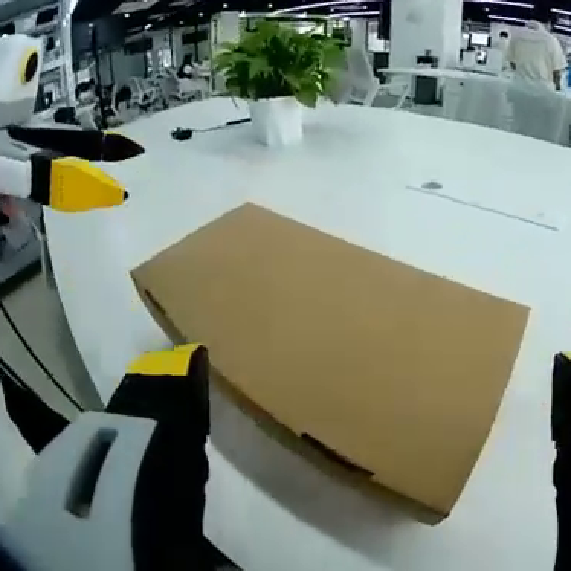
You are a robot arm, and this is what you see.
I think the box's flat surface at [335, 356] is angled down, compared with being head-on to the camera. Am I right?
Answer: No.
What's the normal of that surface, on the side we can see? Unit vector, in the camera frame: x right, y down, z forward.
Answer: (-0.16, -0.74, -0.66)
